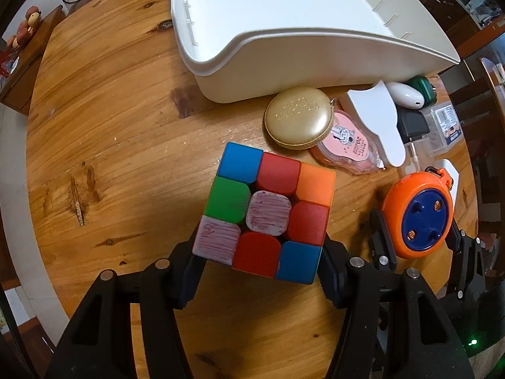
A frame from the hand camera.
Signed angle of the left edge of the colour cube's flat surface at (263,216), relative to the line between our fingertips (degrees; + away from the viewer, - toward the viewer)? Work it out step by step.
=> Normal (right, down, forward): (-0.01, -0.17, -0.99)
Line between the fingertips: (1.00, 0.01, -0.01)
Result: 0
